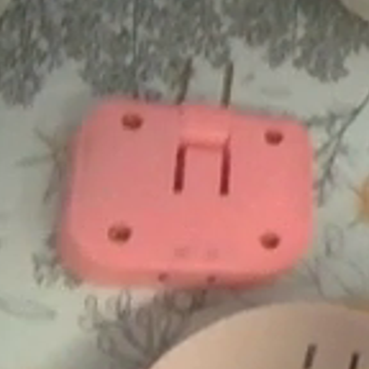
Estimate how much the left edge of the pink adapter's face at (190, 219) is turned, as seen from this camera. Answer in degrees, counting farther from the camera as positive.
-17
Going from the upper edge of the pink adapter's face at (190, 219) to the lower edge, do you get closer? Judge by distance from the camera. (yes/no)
yes
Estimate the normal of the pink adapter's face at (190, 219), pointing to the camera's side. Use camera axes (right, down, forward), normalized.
[0.27, -0.38, -0.89]
